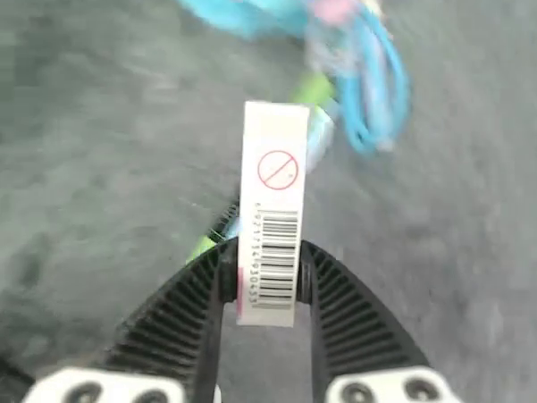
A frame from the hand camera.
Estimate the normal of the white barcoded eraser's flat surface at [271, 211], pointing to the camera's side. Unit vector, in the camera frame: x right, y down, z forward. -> x=-0.07, y=0.21, z=-0.97
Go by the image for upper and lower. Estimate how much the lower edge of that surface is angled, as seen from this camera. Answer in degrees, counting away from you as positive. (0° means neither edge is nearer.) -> 14
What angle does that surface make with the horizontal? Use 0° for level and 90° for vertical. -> 16°.
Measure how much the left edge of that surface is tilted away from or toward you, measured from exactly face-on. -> Away from me by 3°.
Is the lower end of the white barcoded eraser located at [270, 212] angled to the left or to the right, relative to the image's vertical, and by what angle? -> To the left by 4°.
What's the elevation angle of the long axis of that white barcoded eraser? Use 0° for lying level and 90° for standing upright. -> 11°.
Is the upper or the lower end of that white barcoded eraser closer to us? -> The upper end.
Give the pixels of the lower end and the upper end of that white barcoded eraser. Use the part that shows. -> [261, 326] and [279, 102]
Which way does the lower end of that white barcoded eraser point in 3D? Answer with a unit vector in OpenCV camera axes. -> x=-0.07, y=0.97, z=0.22
